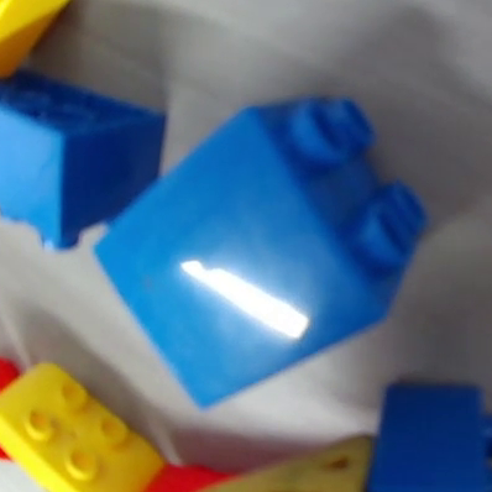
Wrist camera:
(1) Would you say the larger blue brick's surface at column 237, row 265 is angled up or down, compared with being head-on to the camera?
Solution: Down.
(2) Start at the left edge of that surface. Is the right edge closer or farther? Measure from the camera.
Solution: Closer.
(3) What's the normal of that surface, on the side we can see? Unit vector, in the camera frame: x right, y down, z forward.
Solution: x=-0.46, y=0.29, z=-0.84
